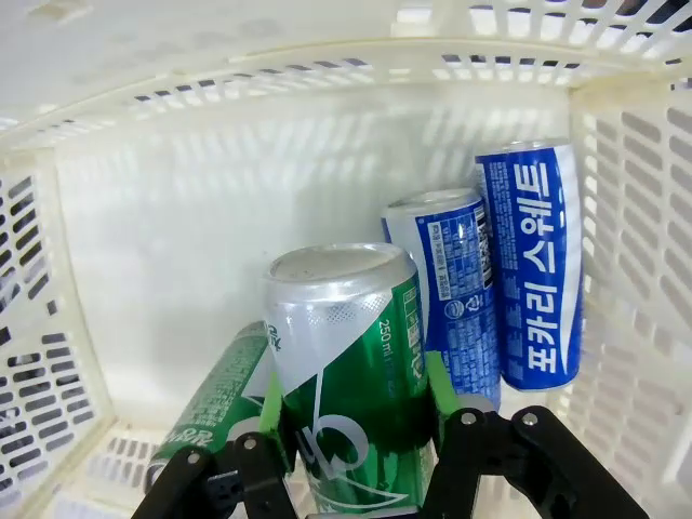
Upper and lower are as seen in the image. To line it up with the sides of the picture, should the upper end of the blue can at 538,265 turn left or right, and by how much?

turn it right by 4 degrees

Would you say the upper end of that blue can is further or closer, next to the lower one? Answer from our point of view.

closer

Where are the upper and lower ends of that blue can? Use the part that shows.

523,142 and 540,389

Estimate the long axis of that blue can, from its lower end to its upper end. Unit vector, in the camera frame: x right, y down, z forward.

[-0.20, -0.96, -0.21]

